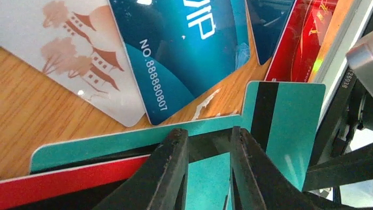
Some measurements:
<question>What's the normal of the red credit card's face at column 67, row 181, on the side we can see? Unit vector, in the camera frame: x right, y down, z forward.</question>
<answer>(0.63, 0.32, -0.70)</answer>
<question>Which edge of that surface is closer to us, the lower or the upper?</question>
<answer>Upper</answer>
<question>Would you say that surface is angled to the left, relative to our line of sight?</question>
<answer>No</answer>
